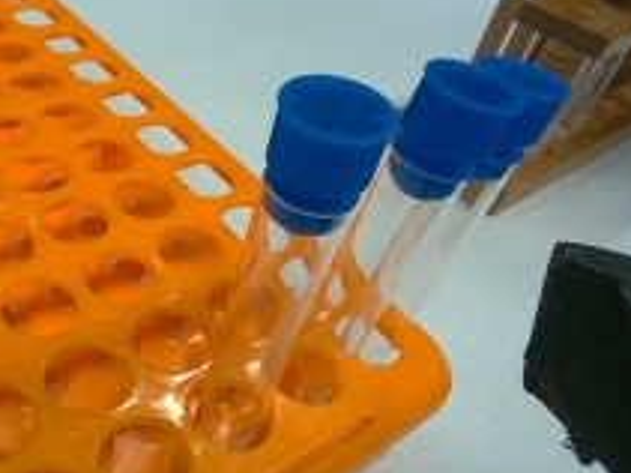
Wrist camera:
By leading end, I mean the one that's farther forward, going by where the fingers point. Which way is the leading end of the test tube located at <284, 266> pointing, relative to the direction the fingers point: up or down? down
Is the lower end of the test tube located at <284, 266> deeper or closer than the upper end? deeper
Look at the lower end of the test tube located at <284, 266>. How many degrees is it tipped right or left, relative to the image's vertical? left by 19 degrees
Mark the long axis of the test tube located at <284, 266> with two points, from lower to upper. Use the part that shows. <221, 448> and <348, 81>
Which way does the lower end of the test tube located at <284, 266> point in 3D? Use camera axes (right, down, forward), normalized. [-0.24, 0.66, 0.71]
